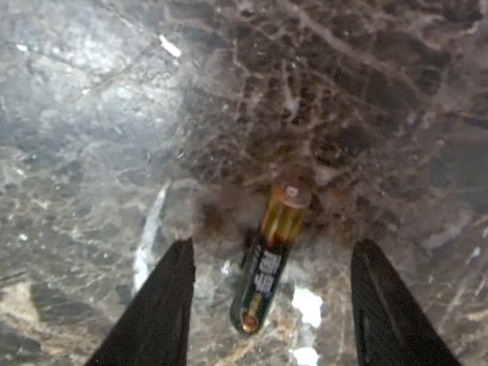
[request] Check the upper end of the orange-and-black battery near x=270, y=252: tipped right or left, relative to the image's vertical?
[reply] right
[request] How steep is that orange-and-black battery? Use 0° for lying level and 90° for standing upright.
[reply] 9°
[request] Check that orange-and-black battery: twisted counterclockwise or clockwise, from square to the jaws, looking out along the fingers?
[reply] clockwise
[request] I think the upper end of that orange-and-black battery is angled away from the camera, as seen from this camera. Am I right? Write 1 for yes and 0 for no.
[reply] 0
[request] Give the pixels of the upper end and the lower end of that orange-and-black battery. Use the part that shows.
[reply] x=295, y=183 and x=241, y=332
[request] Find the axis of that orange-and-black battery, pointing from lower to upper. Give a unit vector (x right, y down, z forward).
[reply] [0.31, -0.83, -0.45]
